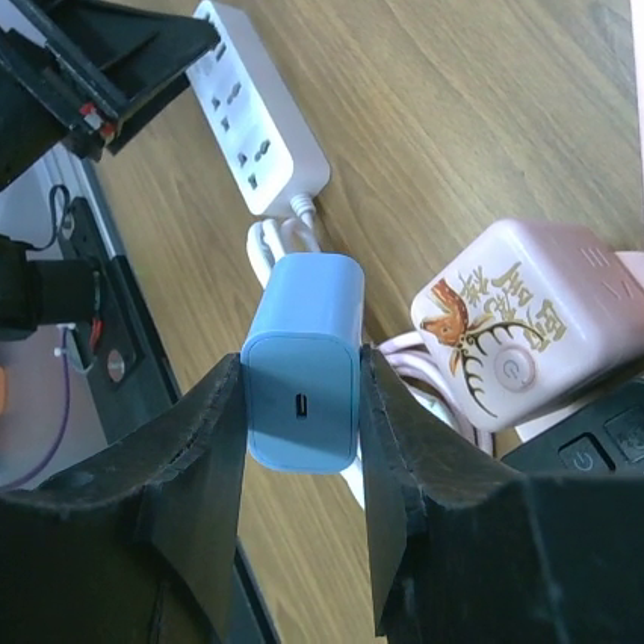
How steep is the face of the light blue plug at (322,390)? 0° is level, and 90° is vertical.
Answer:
43 degrees
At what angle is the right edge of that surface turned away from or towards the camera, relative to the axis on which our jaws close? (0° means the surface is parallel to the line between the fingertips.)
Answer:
4 degrees towards
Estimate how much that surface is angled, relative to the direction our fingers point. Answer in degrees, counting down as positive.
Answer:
-32
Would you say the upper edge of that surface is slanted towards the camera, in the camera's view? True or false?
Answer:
True
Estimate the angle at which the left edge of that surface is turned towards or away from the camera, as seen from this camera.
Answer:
5 degrees away
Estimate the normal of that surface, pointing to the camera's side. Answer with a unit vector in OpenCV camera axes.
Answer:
[-0.08, 0.37, -0.93]
